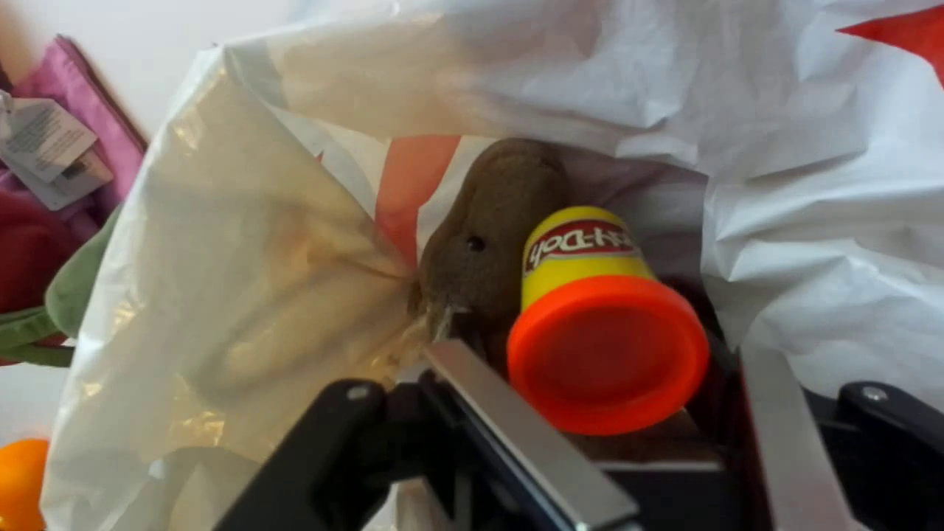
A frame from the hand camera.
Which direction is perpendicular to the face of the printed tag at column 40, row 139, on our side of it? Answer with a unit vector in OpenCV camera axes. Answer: (0.50, 0.06, -0.86)
